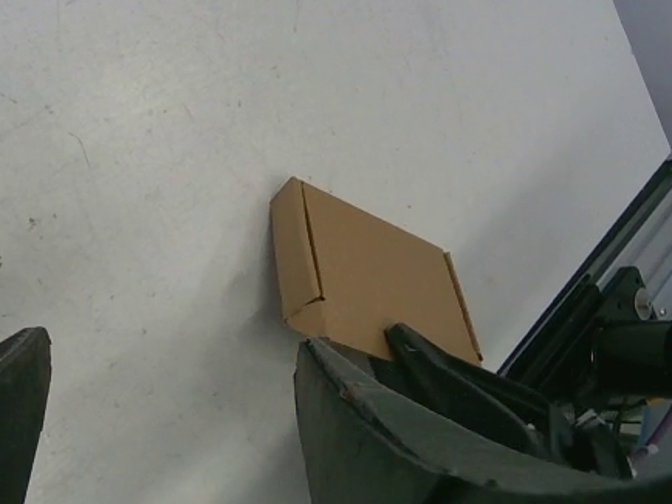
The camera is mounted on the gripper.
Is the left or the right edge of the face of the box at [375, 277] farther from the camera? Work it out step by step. Normal (right, down, forward): x=0.62, y=-0.55, z=-0.56
Result: Right.
